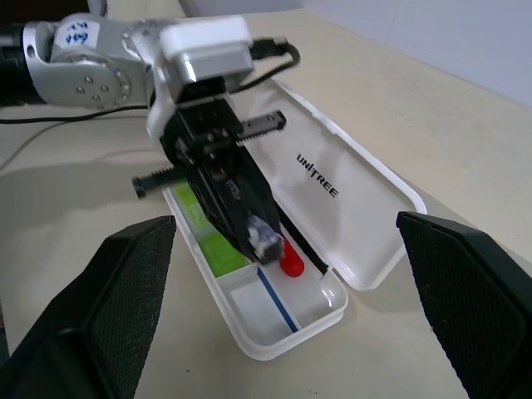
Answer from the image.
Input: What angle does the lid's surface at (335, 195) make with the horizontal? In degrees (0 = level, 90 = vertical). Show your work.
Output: Normal (right, down, forward): x=-0.82, y=0.14, z=-0.55
Up: x=0.10, y=-0.73, z=-0.67
Result: 79 deg
